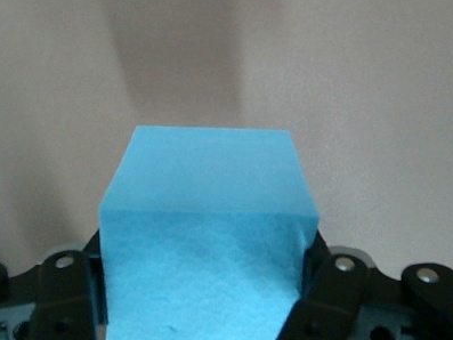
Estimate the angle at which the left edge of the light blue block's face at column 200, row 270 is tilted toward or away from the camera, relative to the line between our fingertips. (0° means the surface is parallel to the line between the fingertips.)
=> toward by 3 degrees
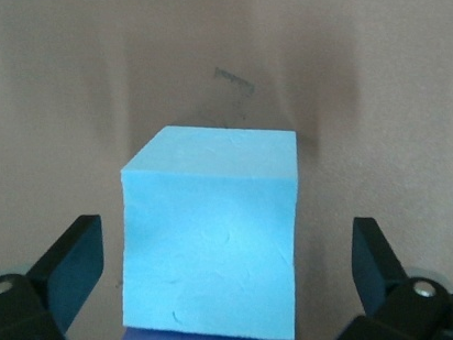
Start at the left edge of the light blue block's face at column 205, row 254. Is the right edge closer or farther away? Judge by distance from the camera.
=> closer
